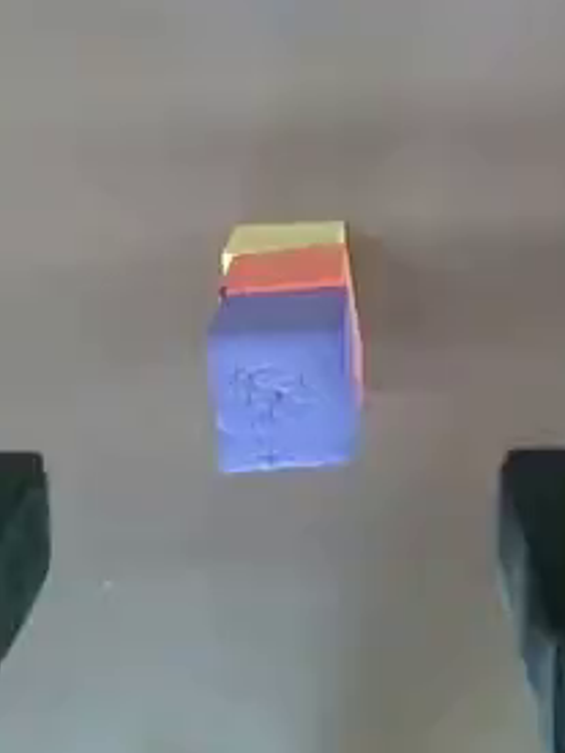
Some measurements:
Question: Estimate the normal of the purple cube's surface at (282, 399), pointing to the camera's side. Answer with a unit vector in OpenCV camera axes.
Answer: x=-0.04, y=0.44, z=-0.90

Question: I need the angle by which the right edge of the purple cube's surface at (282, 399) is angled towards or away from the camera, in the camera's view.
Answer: 3° towards

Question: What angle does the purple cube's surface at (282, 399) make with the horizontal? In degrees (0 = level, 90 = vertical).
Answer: 4°

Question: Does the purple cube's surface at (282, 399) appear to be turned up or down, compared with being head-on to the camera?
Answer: Down

